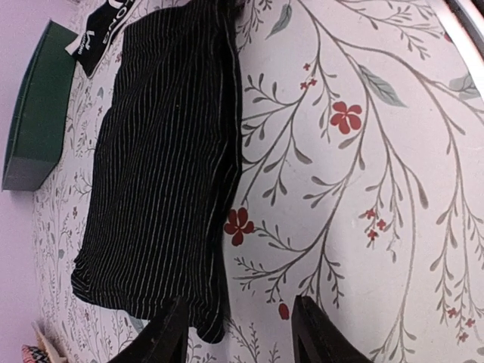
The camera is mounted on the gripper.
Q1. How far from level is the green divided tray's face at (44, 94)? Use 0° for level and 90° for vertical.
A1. 83 deg.

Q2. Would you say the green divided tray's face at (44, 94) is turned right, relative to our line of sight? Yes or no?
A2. Yes.

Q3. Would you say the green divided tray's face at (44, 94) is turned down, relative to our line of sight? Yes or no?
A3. No.

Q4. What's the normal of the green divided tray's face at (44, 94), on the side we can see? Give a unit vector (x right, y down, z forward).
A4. [0.87, -0.27, -0.41]

